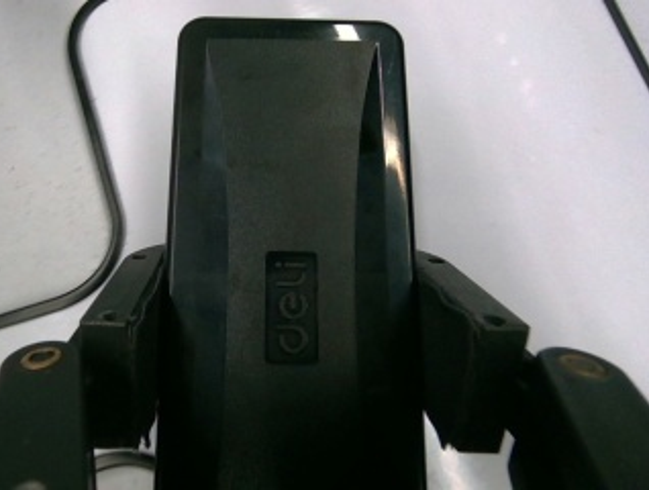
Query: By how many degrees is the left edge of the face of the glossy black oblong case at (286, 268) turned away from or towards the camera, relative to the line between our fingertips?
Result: 2 deg away from the camera
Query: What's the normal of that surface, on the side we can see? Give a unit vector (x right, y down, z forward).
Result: [0.17, -0.18, -0.97]
